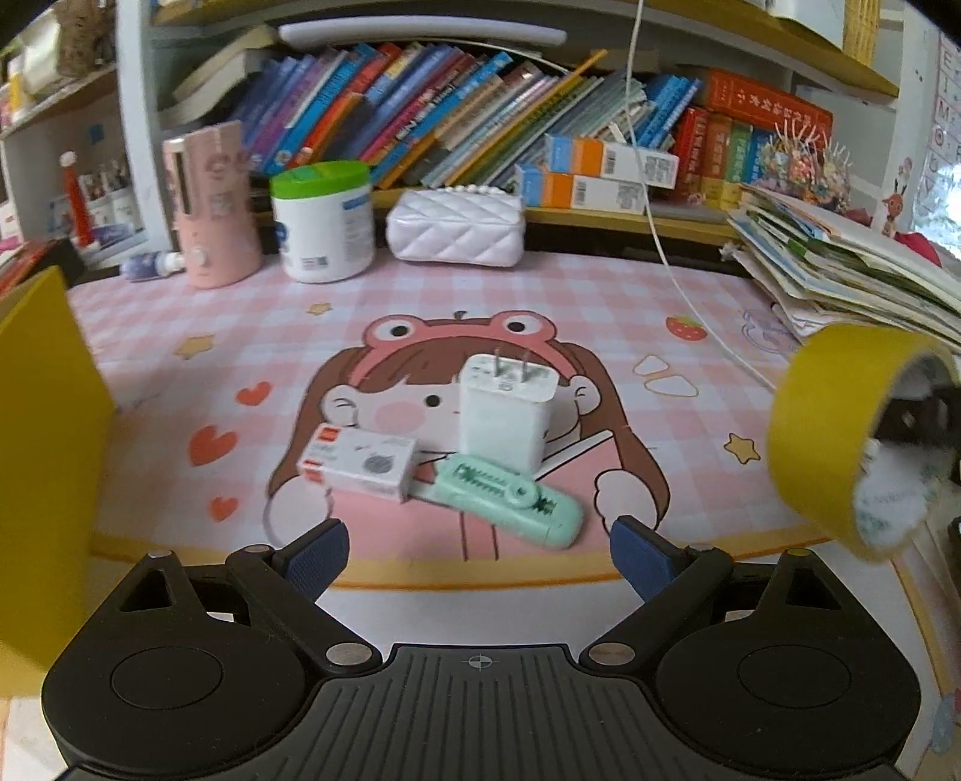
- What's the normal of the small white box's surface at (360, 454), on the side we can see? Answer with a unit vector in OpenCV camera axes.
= x=0.03, y=-0.76, z=-0.65
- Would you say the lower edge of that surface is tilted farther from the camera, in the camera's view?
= nope
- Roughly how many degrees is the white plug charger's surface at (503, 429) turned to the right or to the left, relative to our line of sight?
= to the left by 18 degrees
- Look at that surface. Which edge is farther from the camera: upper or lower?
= the lower edge
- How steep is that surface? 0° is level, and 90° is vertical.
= 83 degrees
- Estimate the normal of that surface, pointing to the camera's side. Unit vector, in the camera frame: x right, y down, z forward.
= x=-0.29, y=0.50, z=-0.81
